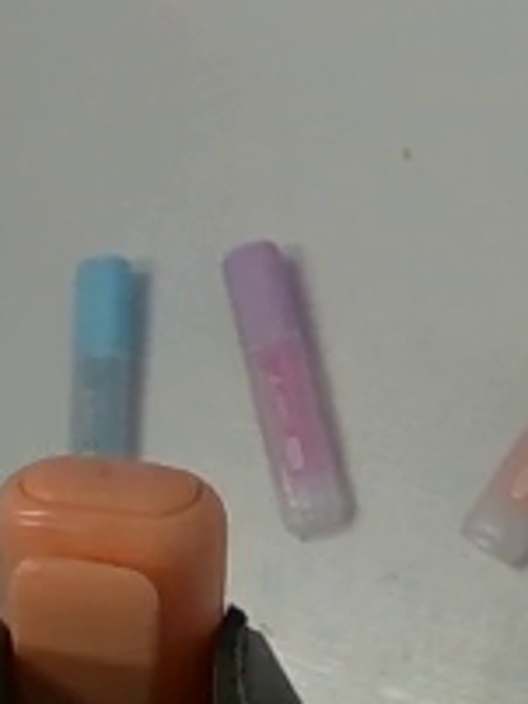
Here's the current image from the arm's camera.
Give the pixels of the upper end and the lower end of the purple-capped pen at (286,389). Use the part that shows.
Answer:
(251,243) and (321,534)
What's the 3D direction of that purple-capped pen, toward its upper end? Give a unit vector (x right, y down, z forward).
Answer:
[-0.22, -0.89, 0.40]
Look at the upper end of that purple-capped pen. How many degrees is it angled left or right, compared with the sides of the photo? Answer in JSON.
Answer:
{"direction": "left", "degrees": 14}
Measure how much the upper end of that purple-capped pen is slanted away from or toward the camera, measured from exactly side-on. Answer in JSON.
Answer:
{"direction": "away", "degrees": 22}
